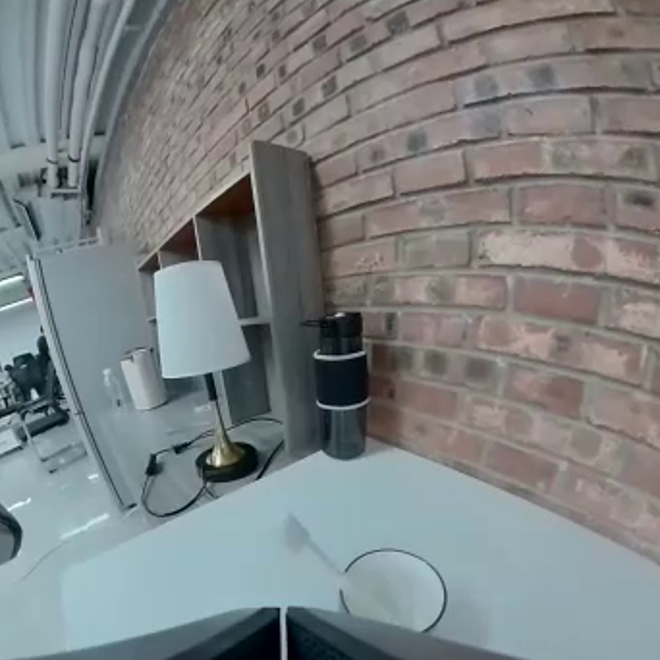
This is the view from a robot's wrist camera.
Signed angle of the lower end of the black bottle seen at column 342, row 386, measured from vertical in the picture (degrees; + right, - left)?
1

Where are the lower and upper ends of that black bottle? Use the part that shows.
column 343, row 458 and column 340, row 311

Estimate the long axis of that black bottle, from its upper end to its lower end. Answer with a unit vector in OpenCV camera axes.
x=0.06, y=1.00, z=0.07

